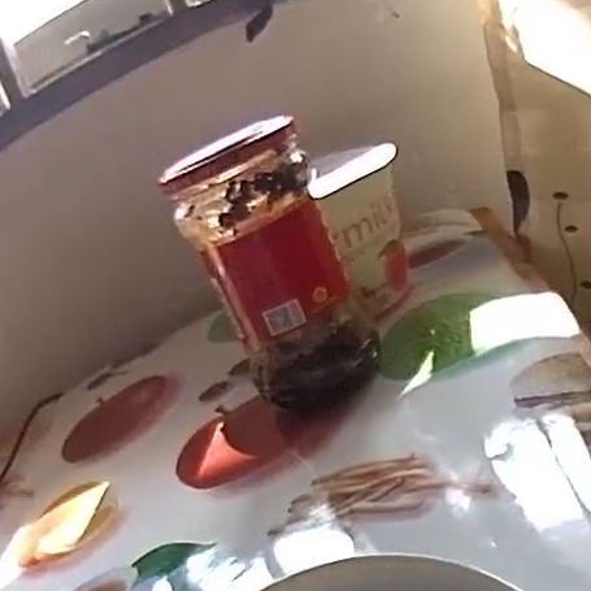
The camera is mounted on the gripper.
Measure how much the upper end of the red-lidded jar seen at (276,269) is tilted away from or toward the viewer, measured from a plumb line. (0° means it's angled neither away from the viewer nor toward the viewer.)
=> 1 deg away.
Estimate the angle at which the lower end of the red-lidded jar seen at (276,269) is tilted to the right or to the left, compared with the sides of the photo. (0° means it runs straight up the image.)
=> 23 deg right.
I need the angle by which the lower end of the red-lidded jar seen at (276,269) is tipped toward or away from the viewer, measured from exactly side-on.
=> 15 deg away.
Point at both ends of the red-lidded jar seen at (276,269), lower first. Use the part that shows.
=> (334,401) and (221,137)
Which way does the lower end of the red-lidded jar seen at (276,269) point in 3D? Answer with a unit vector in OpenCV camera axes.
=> x=0.40, y=0.87, z=0.29
